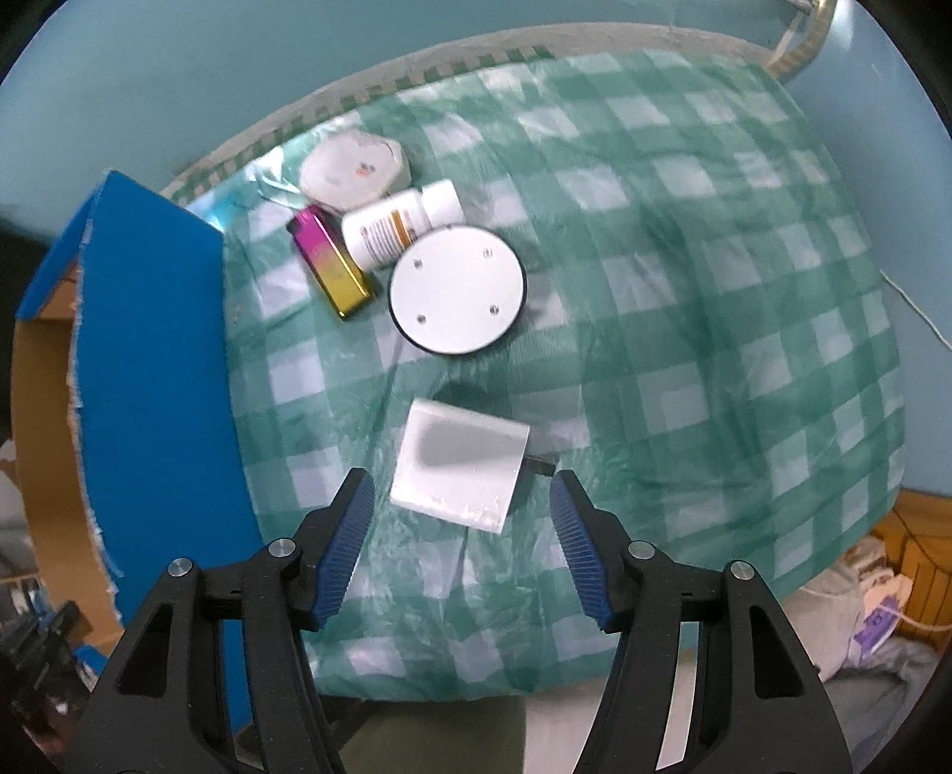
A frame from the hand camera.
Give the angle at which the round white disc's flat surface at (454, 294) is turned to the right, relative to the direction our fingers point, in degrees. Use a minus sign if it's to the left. -10
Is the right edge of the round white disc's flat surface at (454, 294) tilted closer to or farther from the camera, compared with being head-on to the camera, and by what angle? 11° closer to the camera
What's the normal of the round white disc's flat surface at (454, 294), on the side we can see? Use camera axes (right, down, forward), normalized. [-0.12, -0.07, -0.99]
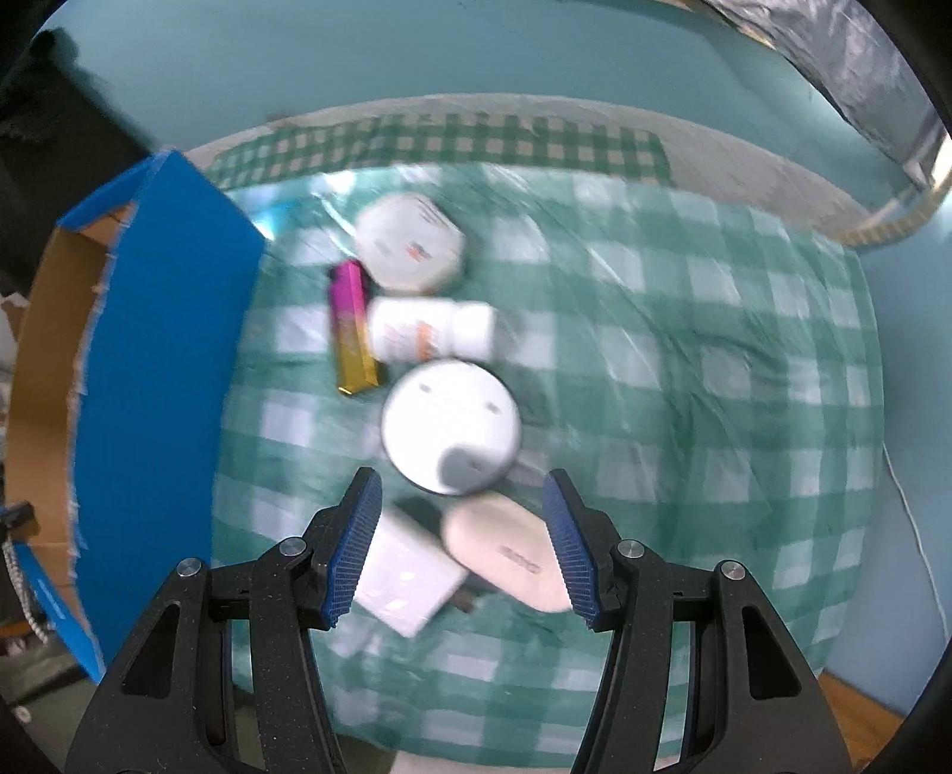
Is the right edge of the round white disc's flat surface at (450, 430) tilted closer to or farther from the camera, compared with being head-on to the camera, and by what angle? 9° closer to the camera
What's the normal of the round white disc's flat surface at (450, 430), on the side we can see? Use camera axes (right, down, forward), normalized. [-0.08, -0.18, -0.98]
